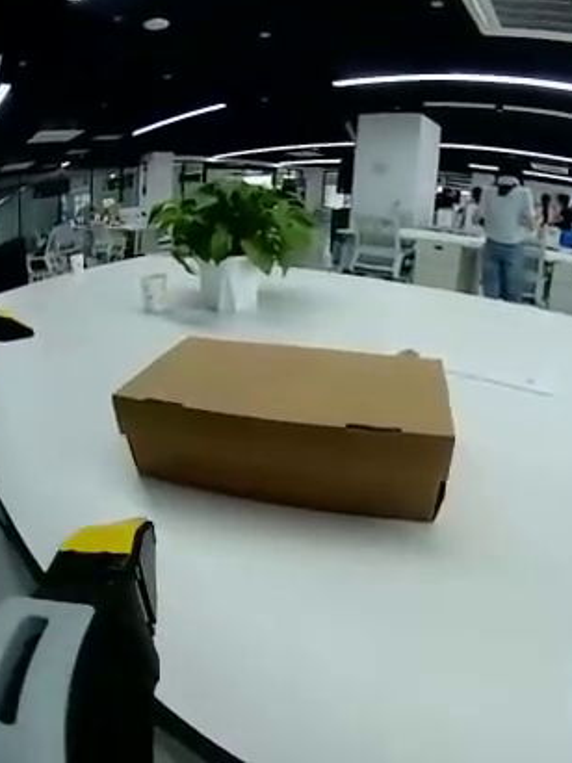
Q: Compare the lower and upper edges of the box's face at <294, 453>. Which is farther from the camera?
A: Lower.
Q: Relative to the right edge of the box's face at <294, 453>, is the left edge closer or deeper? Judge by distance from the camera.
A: Deeper.
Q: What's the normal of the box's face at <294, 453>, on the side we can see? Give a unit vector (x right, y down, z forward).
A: [-0.29, 0.45, -0.85]
